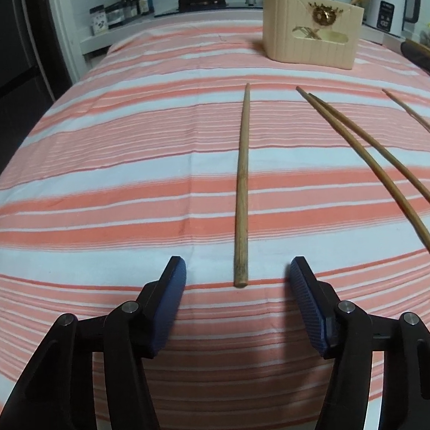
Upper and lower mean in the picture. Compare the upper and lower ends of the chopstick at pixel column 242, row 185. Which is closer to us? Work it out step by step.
Ends: upper column 246, row 83; lower column 238, row 287
Axis, lower to upper (right, down, forward): (0.10, -0.83, 0.55)
Result: lower
